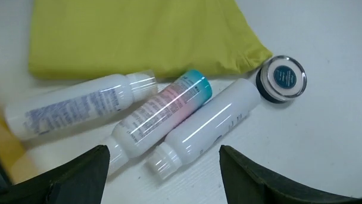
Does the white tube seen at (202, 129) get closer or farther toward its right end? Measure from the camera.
farther
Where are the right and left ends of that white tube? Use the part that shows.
(253, 85) and (152, 171)
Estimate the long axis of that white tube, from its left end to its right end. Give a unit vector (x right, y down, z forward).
[0.74, -0.58, 0.34]
